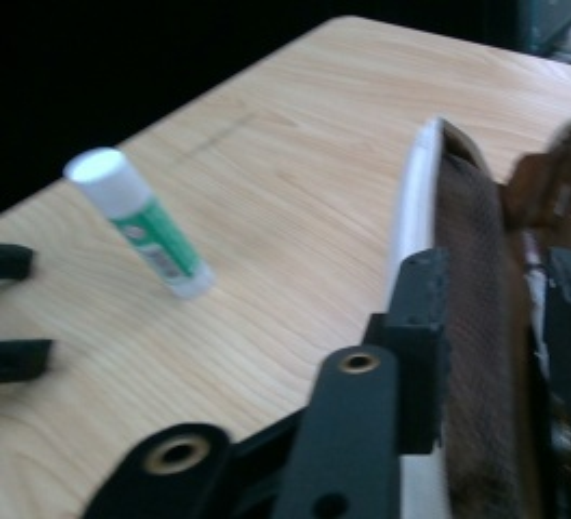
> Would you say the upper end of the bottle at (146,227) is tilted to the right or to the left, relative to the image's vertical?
left
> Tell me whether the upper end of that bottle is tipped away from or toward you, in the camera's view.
toward
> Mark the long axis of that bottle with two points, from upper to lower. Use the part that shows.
(85,152) and (200,293)
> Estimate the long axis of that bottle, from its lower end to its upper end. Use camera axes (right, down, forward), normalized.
[-0.33, -0.65, -0.68]
